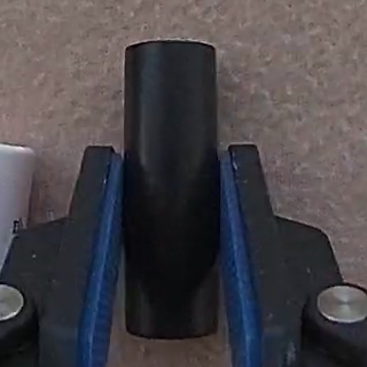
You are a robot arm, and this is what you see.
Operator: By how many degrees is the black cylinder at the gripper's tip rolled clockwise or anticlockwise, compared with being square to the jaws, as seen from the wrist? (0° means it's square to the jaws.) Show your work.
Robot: Ends: upper (176, 40); lower (168, 338)
Axis, lower to upper (right, down, forward): x=0.03, y=-1.00, z=-0.03
Fingers: x=-0.02, y=-0.51, z=0.86
Result: 2 degrees clockwise
